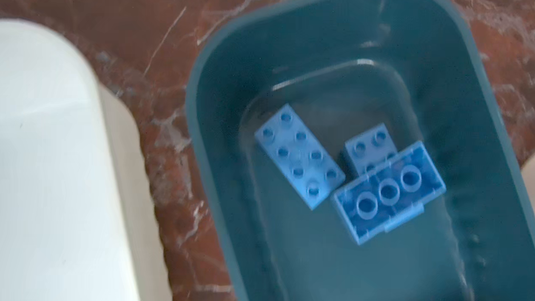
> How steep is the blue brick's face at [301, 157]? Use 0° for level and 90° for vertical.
1 deg
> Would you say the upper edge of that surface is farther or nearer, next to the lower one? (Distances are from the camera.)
farther
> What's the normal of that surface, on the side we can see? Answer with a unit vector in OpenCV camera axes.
x=-0.10, y=-0.22, z=-0.97
